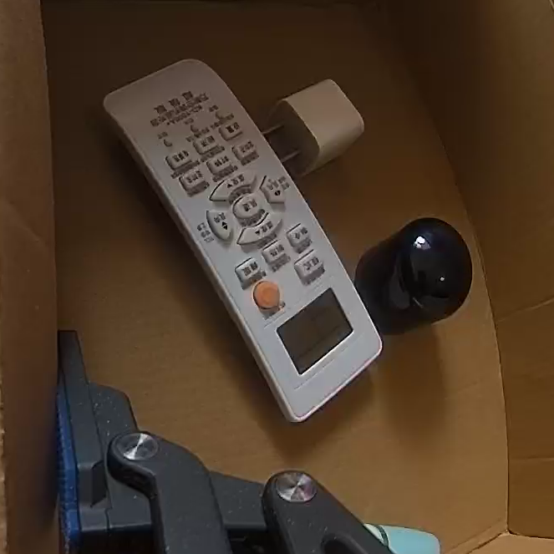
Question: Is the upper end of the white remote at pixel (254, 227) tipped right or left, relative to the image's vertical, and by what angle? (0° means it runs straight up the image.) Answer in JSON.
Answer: {"direction": "left", "degrees": 30}

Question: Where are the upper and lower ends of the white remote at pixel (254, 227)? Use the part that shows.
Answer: (150, 65) and (342, 398)

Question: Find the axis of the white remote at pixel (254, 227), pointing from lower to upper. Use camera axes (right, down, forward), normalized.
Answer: (-0.50, -0.86, -0.10)

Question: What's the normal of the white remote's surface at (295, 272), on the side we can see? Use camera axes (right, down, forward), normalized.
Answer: (0.46, -0.16, -0.87)

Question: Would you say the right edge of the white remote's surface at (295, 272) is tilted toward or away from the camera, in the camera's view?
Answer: Away.

